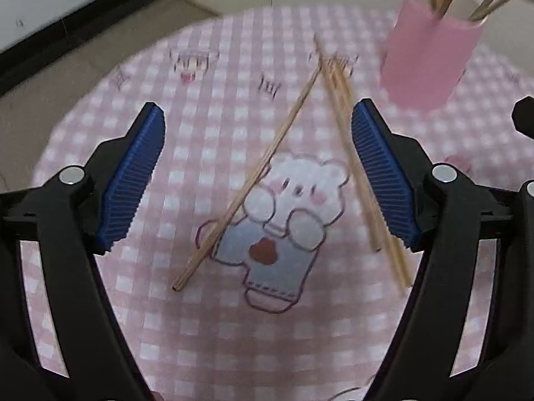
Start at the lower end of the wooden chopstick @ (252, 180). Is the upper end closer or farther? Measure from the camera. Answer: farther
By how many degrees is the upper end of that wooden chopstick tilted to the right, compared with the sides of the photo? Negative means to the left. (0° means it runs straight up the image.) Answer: 33
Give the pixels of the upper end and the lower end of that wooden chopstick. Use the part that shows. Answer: (322, 63) and (175, 290)
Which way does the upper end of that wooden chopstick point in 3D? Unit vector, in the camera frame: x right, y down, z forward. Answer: [0.45, -0.80, 0.40]
